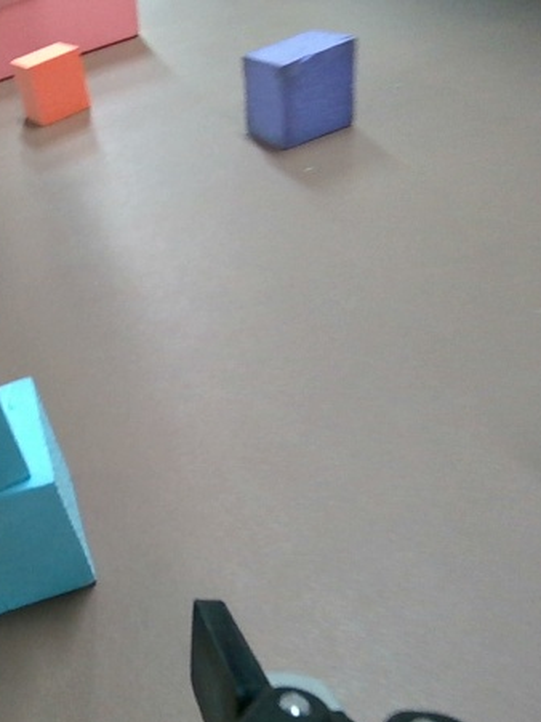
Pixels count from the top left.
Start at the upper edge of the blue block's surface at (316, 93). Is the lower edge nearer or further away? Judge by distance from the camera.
Further away.
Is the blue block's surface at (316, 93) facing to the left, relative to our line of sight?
No.
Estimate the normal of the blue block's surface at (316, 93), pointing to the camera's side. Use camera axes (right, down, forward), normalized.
(0.45, 0.59, -0.67)
